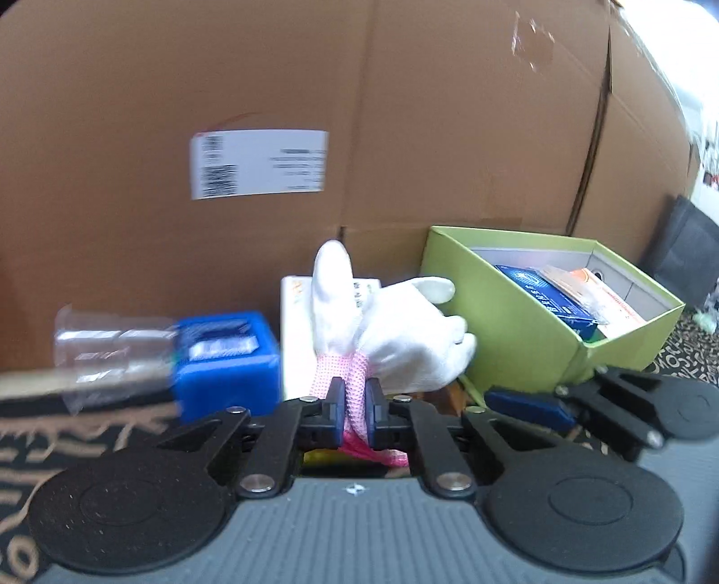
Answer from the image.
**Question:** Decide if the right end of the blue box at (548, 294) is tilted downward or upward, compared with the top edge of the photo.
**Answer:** Downward

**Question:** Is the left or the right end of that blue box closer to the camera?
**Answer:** The right end

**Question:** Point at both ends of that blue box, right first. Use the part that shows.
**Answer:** (595, 331) and (499, 259)

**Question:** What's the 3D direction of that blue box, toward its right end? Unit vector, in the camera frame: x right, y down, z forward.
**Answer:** [0.31, 0.48, -0.82]

